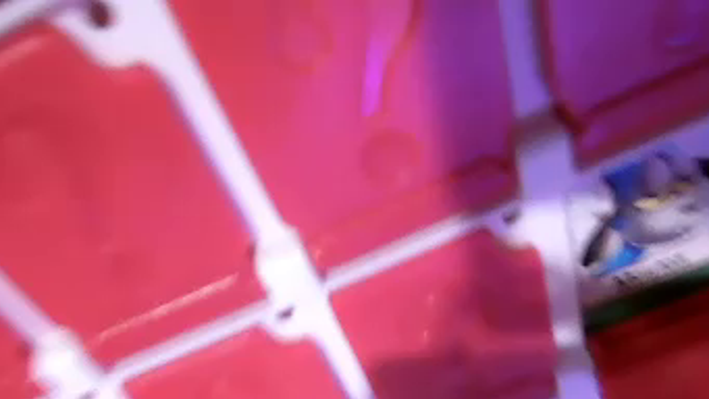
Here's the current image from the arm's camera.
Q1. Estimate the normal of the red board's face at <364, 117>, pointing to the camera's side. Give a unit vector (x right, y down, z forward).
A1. x=0.19, y=0.55, z=-0.81

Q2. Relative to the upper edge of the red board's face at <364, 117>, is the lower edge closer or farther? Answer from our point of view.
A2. farther

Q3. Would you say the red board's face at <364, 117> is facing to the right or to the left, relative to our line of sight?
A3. right

